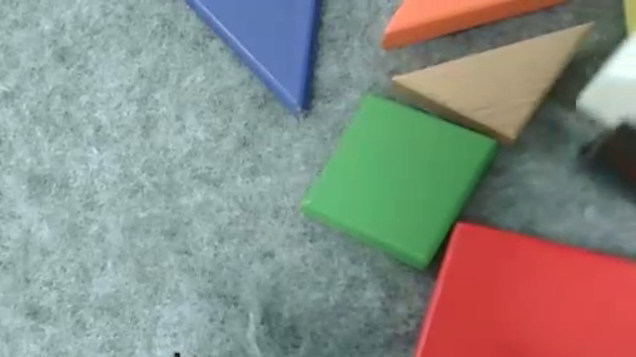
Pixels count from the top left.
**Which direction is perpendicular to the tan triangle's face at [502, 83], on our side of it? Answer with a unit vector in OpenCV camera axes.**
[-0.11, -0.36, -0.93]

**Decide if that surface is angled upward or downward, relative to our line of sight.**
Up.

